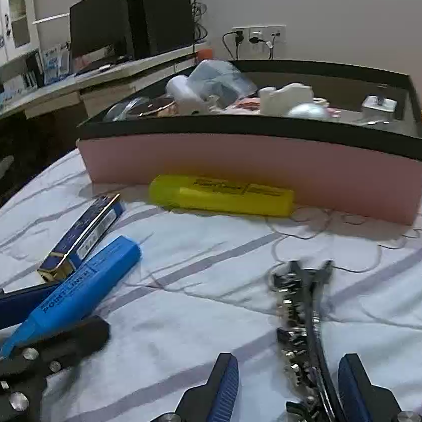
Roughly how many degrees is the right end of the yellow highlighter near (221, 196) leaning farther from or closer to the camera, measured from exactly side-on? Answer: closer by 23 degrees
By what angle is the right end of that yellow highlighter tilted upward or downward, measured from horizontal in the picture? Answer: down by 8 degrees
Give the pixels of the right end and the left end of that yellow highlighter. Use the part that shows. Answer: (293, 207) and (149, 187)
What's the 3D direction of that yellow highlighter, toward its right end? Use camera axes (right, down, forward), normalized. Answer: [0.91, 0.15, -0.40]
